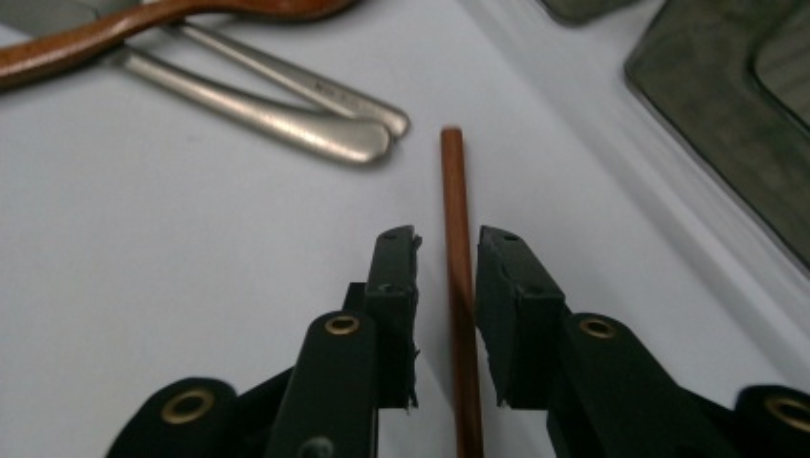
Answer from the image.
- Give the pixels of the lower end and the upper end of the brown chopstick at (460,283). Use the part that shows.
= (471,457) and (450,126)
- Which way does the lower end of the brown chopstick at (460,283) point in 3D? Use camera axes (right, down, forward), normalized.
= [0.01, 0.92, -0.40]
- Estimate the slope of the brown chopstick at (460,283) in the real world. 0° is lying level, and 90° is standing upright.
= 1°
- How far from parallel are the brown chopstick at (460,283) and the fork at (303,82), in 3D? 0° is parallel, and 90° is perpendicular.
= 61°
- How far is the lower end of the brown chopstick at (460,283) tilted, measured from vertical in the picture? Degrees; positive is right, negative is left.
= 4
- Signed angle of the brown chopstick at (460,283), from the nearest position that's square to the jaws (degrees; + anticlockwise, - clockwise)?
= 1
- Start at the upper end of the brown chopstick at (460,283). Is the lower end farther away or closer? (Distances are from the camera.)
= closer
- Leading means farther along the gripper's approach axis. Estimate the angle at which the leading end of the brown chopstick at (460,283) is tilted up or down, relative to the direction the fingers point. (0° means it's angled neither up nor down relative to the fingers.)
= up by 49°
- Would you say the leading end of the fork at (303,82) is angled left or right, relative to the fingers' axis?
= left
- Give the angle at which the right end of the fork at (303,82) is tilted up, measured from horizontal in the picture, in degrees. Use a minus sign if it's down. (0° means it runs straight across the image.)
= -24
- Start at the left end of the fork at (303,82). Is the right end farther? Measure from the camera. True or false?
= false
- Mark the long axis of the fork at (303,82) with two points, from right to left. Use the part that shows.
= (407,128) and (180,26)
